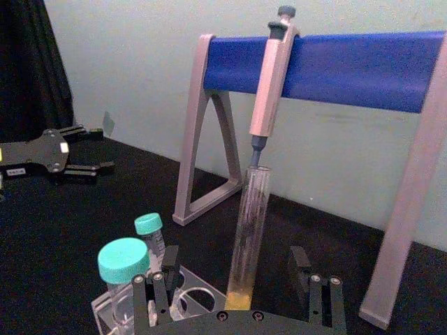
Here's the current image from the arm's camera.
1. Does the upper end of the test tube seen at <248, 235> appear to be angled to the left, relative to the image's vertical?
No.
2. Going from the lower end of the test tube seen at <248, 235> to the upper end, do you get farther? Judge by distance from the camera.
No.
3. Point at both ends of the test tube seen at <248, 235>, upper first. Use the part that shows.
<259, 166> and <236, 311>
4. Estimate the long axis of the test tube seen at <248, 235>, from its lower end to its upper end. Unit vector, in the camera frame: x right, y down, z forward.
x=0.13, y=-0.98, z=-0.17
